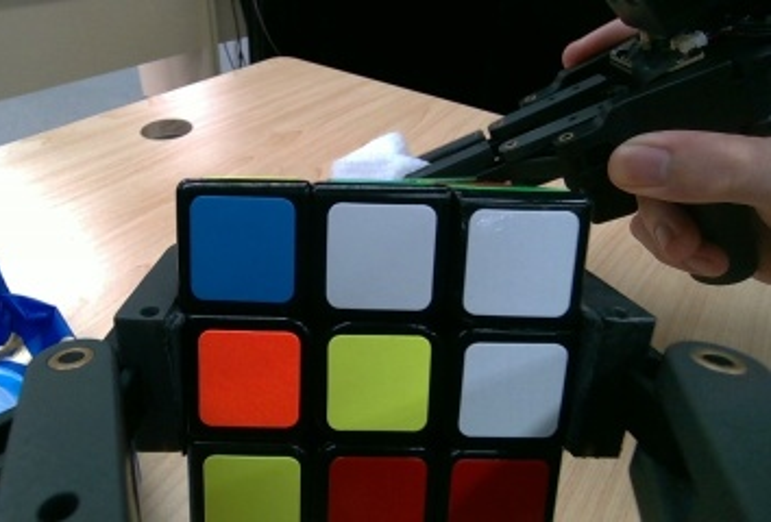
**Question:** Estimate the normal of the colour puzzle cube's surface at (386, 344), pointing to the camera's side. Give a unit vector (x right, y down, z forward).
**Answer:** (0.12, 0.15, -0.98)

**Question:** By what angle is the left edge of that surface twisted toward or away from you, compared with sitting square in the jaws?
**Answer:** away by 2 deg

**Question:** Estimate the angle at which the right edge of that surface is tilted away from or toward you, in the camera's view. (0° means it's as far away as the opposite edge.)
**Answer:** away by 7 deg

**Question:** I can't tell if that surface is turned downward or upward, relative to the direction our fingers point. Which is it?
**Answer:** up

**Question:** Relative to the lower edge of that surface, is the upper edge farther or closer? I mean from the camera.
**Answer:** closer

